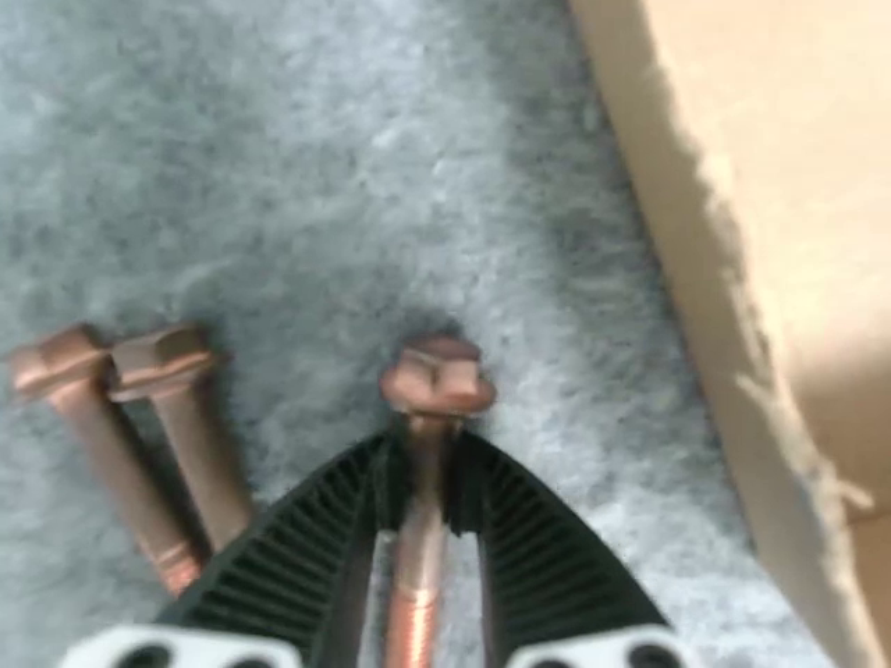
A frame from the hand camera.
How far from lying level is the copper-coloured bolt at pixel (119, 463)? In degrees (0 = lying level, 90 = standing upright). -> 2 degrees
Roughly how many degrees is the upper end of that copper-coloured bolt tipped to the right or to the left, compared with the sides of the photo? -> left by 30 degrees
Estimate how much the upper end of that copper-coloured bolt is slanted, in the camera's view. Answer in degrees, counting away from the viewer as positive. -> -5
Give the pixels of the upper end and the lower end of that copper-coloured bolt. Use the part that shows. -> (47, 337) and (188, 585)
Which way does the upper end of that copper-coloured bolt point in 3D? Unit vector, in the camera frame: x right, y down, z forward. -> (-0.42, -0.90, -0.12)
